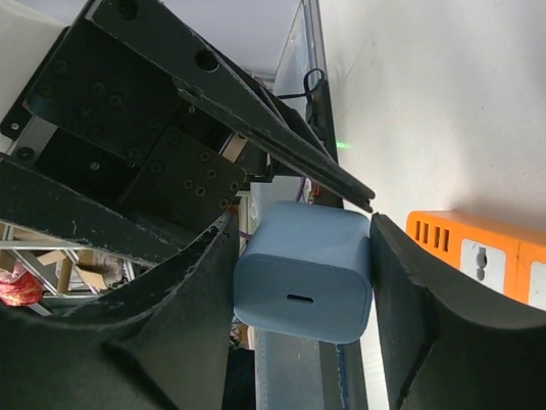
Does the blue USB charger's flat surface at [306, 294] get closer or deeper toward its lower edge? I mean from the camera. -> deeper
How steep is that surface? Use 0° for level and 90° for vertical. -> 67 deg
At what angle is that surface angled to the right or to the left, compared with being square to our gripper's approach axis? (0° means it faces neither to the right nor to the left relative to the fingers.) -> 8 deg left
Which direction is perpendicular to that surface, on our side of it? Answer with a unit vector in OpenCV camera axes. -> x=-0.20, y=0.31, z=-0.93
